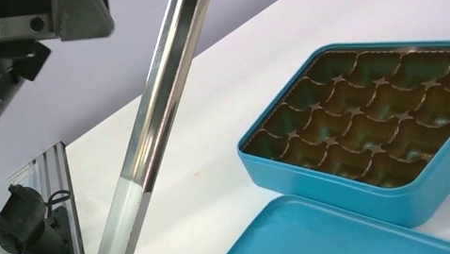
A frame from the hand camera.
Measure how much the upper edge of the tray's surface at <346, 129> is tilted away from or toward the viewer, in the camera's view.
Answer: 44° away from the viewer
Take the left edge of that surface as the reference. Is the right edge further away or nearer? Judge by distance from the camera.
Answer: Nearer
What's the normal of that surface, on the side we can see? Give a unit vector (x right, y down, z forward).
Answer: [-0.36, -0.68, -0.64]
